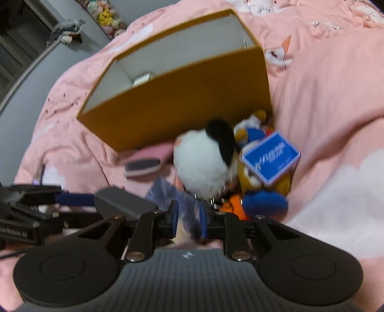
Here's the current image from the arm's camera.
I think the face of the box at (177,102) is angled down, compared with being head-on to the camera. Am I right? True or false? true
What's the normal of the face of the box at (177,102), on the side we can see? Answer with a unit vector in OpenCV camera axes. (-0.05, 0.85, -0.52)
